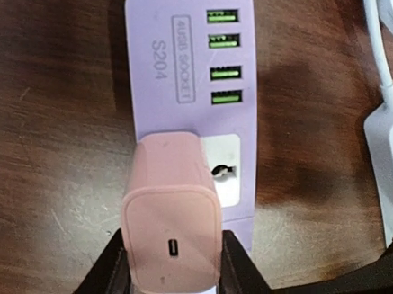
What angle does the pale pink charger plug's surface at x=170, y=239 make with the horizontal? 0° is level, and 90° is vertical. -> 7 degrees
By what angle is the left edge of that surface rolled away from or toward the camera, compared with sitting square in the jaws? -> 3 degrees toward the camera
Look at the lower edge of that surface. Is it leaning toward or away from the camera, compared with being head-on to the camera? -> Away from the camera
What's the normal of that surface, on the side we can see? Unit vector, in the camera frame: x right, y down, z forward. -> [0.12, 0.32, -0.94]
